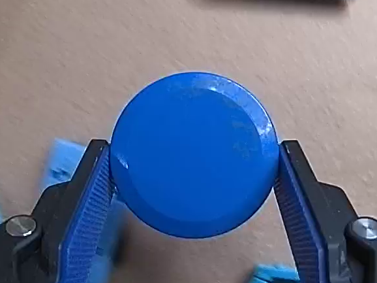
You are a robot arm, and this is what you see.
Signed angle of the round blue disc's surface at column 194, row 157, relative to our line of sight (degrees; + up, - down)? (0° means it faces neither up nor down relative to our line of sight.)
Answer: 1
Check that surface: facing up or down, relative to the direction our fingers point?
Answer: Up
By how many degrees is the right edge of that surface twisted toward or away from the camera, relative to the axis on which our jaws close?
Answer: 3° toward
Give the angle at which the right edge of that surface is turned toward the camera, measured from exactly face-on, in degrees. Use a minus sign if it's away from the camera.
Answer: 2
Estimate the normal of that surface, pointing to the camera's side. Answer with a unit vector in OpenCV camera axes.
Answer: [-0.05, -0.06, -1.00]
